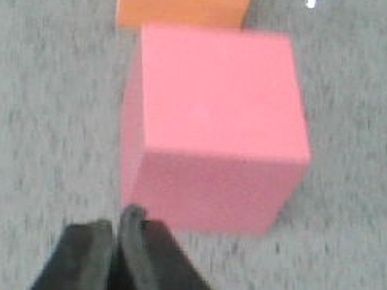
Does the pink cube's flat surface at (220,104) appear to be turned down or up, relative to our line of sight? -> up
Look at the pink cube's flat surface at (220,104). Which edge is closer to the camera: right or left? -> the left edge
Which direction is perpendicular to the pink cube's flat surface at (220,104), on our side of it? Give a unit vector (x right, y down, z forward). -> x=0.20, y=-0.56, z=-0.81
